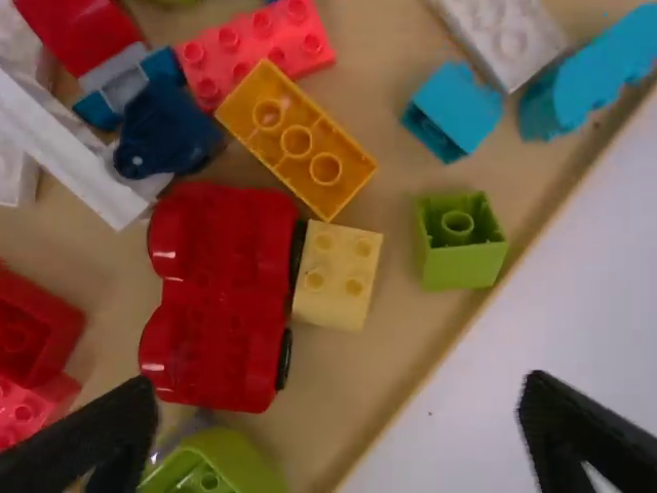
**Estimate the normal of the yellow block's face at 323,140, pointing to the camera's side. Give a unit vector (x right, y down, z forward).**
x=-0.01, y=0.05, z=-1.00

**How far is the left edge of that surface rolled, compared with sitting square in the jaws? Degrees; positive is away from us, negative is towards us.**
-1

